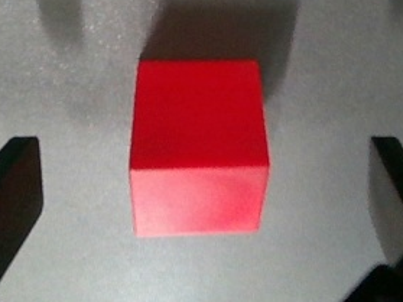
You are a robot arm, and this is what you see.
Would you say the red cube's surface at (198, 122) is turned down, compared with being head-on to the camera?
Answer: no
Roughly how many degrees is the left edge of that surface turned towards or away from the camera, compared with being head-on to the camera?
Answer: 2° towards
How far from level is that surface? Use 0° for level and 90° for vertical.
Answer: 88°
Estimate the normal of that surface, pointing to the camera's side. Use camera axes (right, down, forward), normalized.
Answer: [0.03, -0.57, -0.82]
